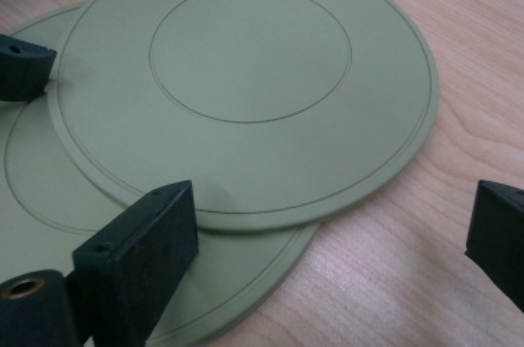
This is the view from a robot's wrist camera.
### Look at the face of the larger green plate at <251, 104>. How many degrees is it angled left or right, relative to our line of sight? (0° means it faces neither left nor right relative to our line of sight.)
4 deg left

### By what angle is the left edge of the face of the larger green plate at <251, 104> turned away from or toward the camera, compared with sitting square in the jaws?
4 deg toward the camera

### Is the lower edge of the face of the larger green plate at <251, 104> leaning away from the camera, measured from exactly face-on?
nope

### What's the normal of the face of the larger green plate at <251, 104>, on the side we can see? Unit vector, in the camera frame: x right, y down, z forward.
(-0.04, -0.40, -0.92)

